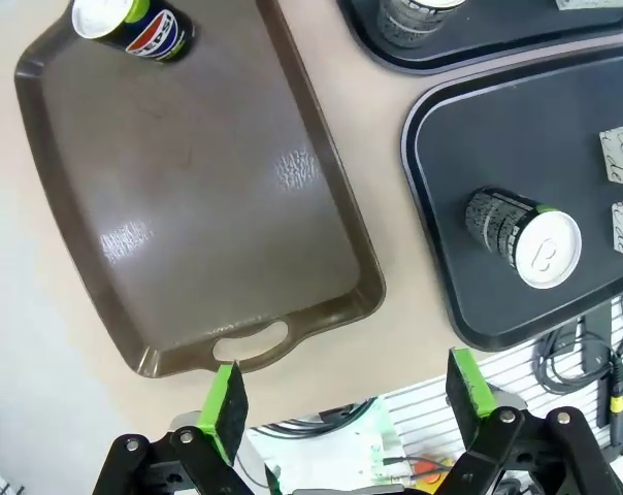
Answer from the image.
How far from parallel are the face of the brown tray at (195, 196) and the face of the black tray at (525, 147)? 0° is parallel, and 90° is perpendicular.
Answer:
0°
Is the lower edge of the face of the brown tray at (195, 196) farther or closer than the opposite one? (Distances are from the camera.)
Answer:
farther
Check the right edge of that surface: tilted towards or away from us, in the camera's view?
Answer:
towards
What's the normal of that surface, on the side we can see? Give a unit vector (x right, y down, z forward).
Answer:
x=-0.08, y=0.28, z=-0.96
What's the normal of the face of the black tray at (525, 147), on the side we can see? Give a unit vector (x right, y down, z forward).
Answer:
x=-0.07, y=0.28, z=-0.96
